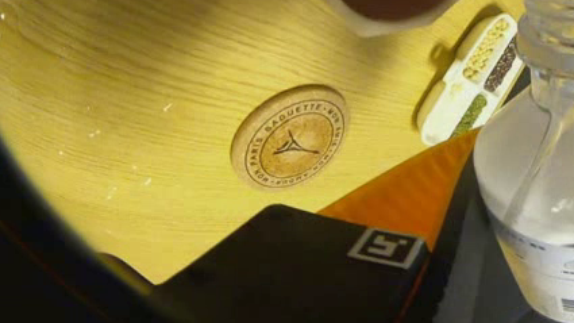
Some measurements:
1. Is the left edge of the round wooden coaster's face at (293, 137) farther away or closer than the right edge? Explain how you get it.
Normal (right, down, forward): x=0.63, y=0.57, z=-0.53
Result: closer
